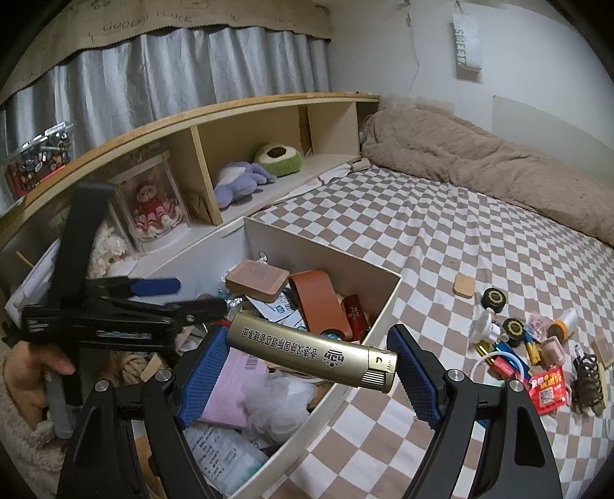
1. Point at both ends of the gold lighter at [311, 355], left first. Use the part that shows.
[229, 327] and [394, 376]
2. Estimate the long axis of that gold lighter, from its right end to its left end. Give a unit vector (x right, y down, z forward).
x=-0.94, y=-0.18, z=0.30
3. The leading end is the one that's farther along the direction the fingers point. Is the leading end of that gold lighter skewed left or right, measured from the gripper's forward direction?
left
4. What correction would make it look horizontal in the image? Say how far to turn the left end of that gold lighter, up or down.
turn it down by 16 degrees
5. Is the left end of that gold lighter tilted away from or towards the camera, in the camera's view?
away
